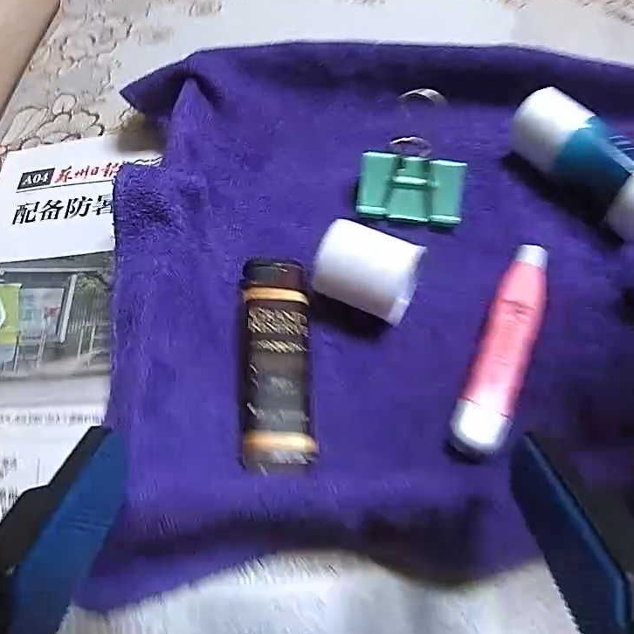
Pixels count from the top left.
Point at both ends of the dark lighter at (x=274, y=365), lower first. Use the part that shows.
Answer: (x=278, y=471) and (x=272, y=258)
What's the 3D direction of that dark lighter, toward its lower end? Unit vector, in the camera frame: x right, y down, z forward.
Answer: [0.07, 0.84, -0.54]
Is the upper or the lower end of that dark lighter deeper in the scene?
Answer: The upper end
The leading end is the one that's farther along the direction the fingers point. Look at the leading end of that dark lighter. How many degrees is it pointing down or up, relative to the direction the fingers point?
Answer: 39 degrees up
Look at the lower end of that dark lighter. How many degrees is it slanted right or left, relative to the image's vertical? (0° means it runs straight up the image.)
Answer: 2 degrees right
